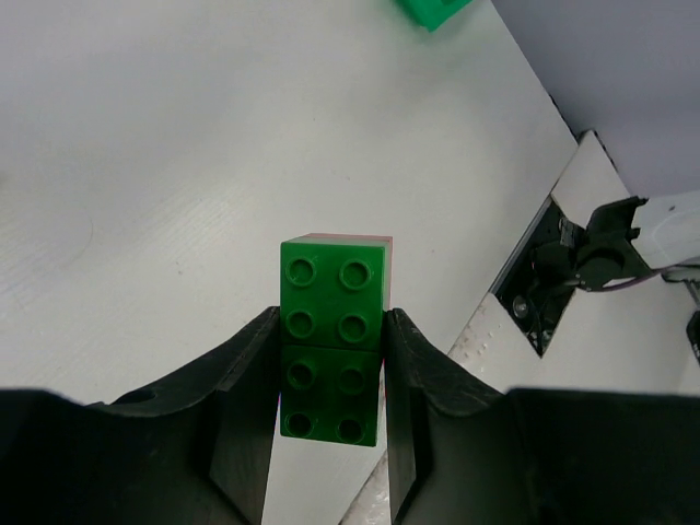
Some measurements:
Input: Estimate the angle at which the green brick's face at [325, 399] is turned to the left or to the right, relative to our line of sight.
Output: 11 degrees to the left
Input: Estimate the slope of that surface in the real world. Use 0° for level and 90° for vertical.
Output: 39 degrees
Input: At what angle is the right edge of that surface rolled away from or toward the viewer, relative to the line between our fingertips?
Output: 7 degrees toward the viewer
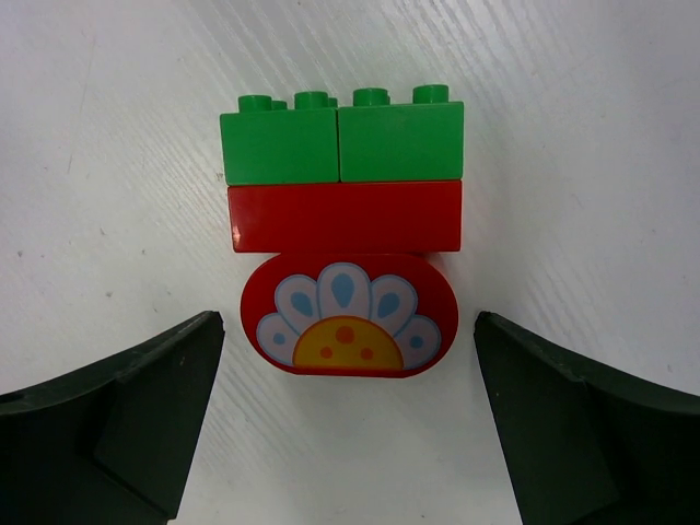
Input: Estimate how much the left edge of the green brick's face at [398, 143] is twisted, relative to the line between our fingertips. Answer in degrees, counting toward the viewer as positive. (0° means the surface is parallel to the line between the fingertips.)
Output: -7
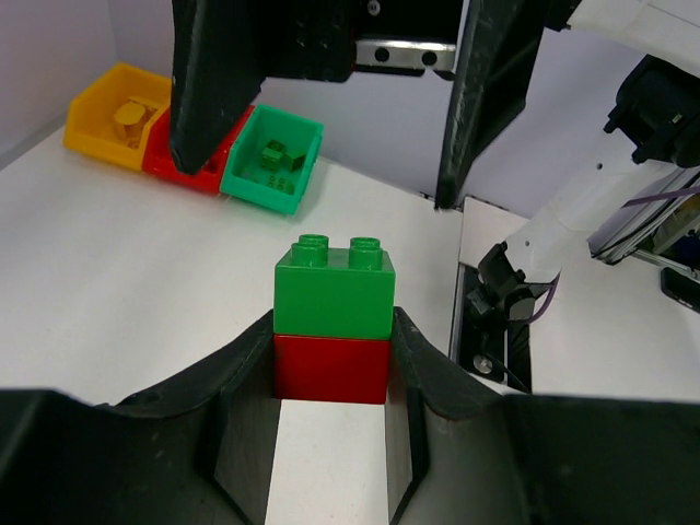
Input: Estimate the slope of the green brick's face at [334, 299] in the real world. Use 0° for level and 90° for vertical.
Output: 52 degrees
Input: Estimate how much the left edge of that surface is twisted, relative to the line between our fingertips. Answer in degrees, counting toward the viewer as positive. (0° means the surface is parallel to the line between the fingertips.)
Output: -2
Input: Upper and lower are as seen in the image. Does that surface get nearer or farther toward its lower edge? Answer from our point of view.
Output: farther
